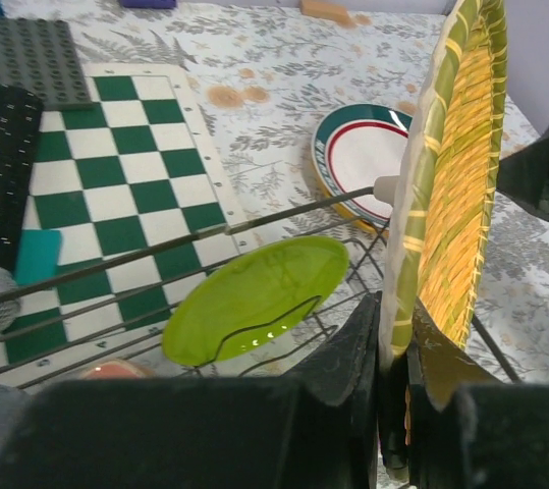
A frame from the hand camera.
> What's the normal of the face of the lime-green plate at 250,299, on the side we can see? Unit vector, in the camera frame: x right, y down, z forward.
(0.46, 0.67, -0.58)
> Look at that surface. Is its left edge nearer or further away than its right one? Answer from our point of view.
Nearer.
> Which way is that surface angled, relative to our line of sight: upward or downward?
Down.
